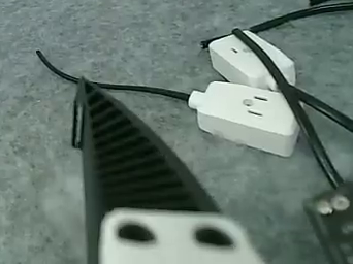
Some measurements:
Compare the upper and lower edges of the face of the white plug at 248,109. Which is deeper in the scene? Upper
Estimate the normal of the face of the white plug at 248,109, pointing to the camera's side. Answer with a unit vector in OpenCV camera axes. (-0.12, -0.63, -0.77)
